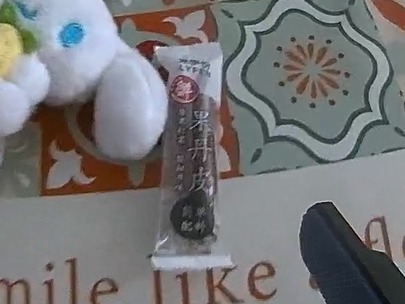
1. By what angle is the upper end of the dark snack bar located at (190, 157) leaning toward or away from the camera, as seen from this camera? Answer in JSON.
{"direction": "away", "degrees": 21}
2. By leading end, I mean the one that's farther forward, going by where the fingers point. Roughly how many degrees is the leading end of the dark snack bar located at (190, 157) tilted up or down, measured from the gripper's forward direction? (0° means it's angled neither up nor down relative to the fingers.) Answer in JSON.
{"direction": "up", "degrees": 47}
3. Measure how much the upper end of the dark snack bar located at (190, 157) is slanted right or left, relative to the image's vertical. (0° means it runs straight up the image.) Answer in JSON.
{"direction": "right", "degrees": 3}
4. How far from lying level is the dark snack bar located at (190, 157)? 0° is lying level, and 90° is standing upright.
1°
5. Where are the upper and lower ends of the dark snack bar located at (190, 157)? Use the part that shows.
(194, 42) and (183, 272)
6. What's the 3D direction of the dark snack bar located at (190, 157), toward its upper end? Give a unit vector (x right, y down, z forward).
x=0.03, y=-0.94, z=0.34
